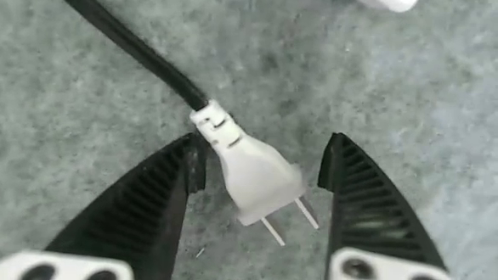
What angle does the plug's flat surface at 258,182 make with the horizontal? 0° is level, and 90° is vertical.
12 degrees
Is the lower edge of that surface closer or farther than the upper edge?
farther
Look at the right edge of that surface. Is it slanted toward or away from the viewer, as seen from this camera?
away
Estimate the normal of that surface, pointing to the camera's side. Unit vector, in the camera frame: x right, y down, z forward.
[0.17, 0.45, -0.88]
